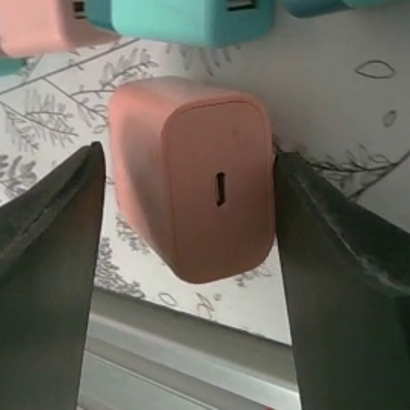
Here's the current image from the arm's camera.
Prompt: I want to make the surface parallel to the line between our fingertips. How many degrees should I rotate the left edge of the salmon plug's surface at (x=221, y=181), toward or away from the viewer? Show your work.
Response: Normal (right, down, forward): [0.36, 0.26, -0.90]
Line between the fingertips: [1.00, 0.00, 0.01]
Result: Turn it away from the viewer by 20 degrees.

